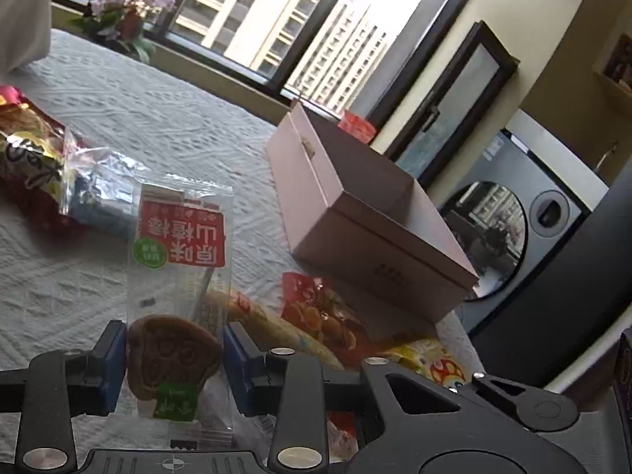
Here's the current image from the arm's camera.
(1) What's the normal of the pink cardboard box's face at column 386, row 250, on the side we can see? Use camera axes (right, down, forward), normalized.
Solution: (0.21, 0.57, -0.79)
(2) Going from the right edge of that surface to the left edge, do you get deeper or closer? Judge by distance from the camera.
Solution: Closer
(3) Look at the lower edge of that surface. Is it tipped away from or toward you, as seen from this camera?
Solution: Away
